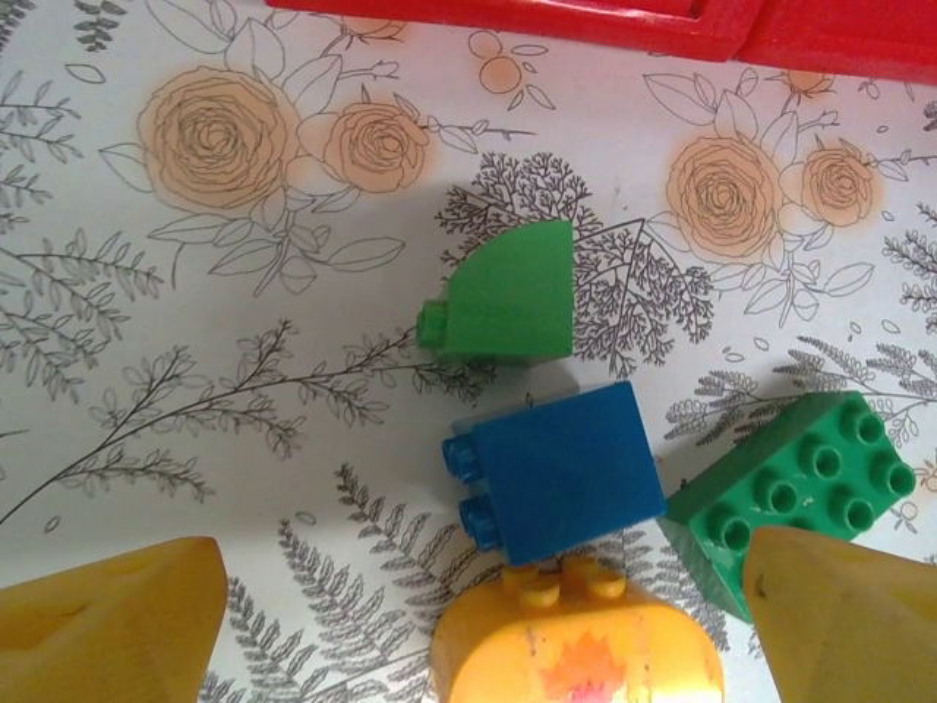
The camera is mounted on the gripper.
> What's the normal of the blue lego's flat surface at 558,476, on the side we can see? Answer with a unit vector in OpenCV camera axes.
(0.17, -0.09, -0.98)
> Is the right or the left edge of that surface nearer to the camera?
The left edge
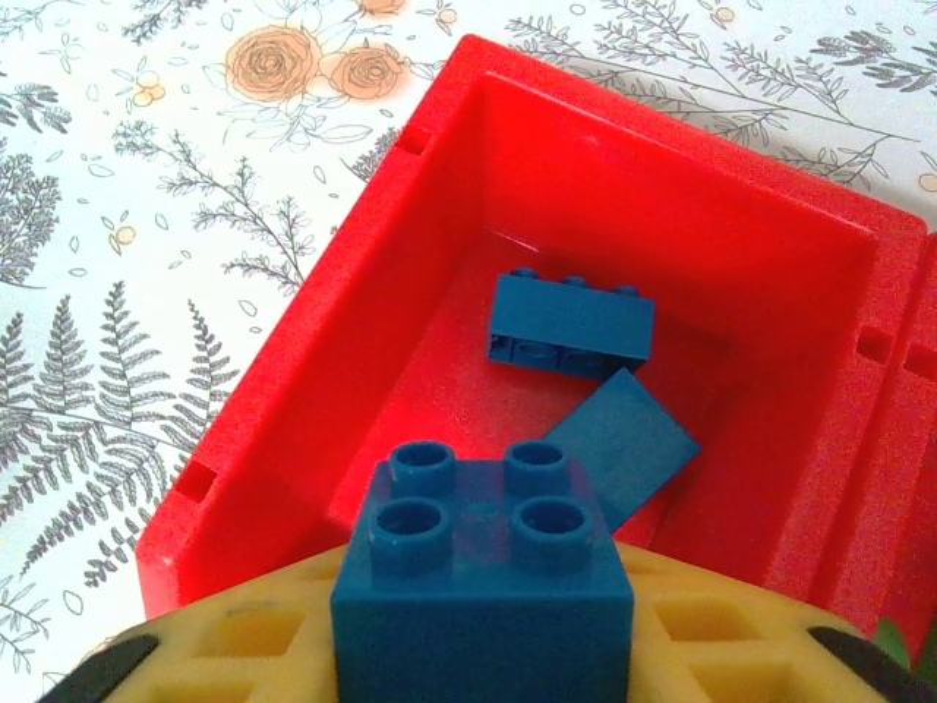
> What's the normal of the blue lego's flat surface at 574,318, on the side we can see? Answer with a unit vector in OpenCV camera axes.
(-0.03, -0.24, -0.97)
